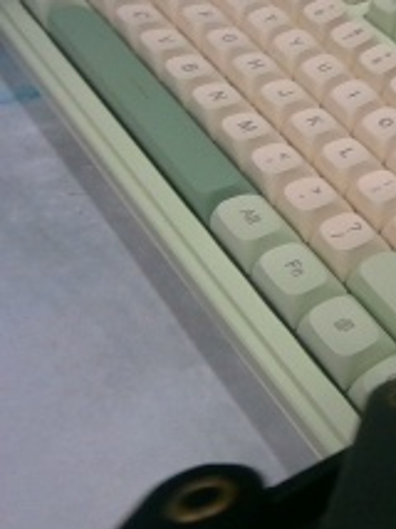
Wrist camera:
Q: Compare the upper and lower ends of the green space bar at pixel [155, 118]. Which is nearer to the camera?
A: the lower end
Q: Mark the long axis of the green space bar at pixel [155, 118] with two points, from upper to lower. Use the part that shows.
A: [55, 7] and [231, 206]
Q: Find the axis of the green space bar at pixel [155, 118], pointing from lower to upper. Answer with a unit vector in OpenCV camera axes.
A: x=-0.41, y=-0.61, z=0.67
